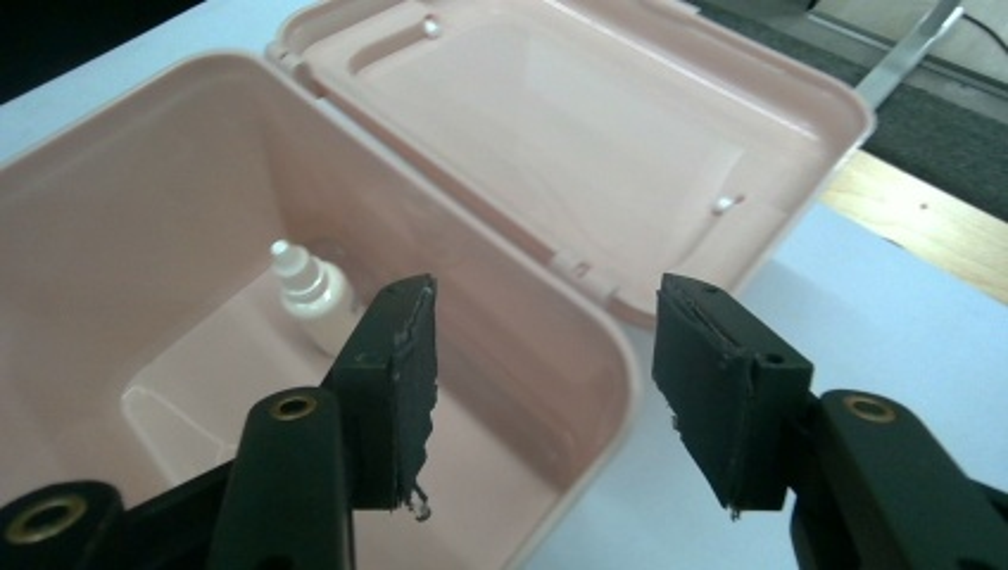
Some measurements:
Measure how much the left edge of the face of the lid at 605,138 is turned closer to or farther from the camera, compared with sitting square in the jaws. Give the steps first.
Normal (right, down, forward): (0.00, -0.52, -0.86)
Line between the fingertips: (1.00, 0.01, 0.01)
Result: Farther by 1°

